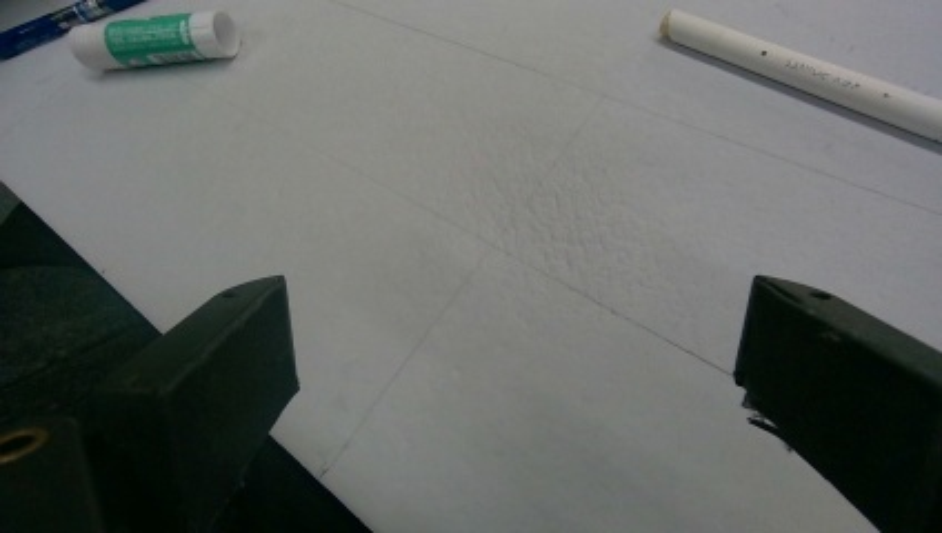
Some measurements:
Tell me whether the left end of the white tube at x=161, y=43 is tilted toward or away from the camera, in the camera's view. Away from the camera
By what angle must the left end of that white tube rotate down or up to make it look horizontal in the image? Turn it 4° up
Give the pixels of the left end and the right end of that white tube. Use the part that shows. x=71, y=48 and x=239, y=38
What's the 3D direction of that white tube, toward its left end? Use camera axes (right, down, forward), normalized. (-0.99, -0.01, 0.15)
